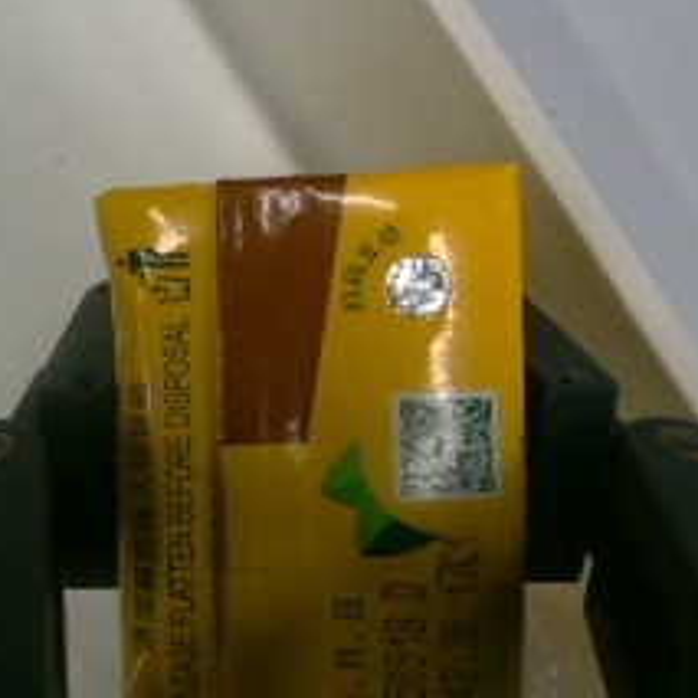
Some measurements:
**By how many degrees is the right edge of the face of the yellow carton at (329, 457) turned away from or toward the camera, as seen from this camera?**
away from the camera by 4 degrees

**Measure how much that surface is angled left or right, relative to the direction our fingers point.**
left by 2 degrees

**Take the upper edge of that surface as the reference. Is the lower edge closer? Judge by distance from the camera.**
no

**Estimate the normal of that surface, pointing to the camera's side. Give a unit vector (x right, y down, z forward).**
[0.10, 0.11, -0.99]

